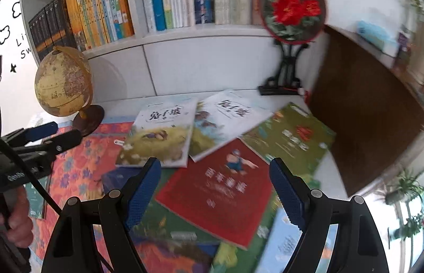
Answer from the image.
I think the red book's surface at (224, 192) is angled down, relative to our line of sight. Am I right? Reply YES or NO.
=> NO
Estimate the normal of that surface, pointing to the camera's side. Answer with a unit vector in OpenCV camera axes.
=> [-0.02, -0.64, -0.76]
